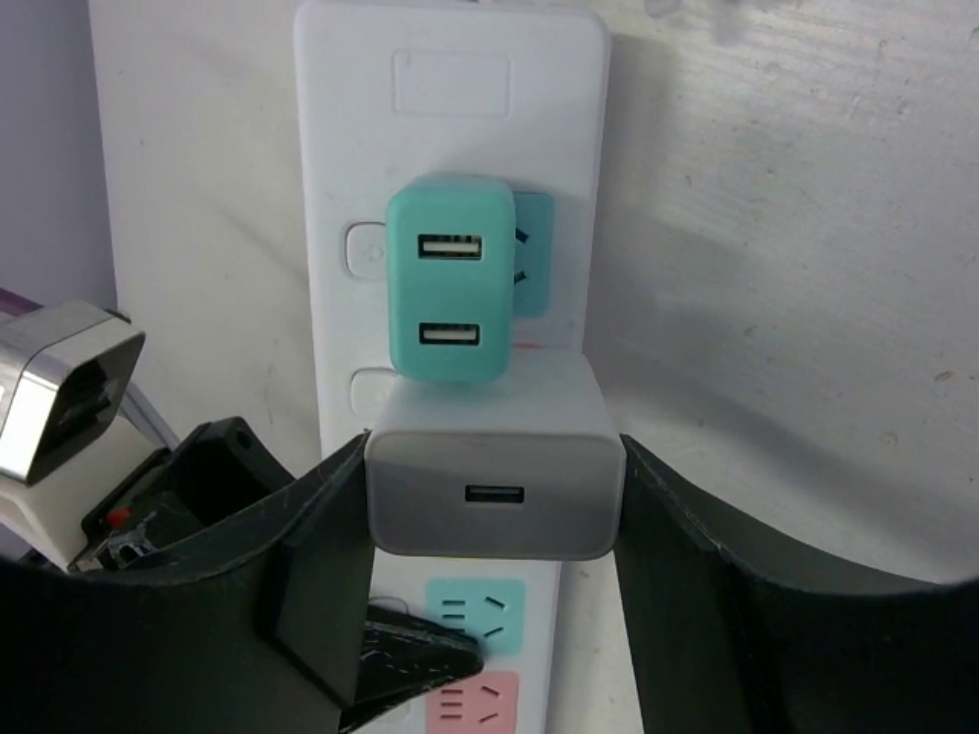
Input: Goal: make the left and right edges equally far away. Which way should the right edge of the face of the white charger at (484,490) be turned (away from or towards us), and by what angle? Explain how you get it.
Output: Normal (right, down, forward): [-0.04, 0.25, -0.97]
Result: turn it away from us by 3 deg
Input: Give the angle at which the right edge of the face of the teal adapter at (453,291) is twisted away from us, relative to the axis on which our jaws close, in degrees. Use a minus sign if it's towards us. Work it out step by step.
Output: Normal (right, down, forward): [-0.01, 0.29, -0.96]
Line between the fingertips: [1.00, 0.00, -0.02]
Result: 1
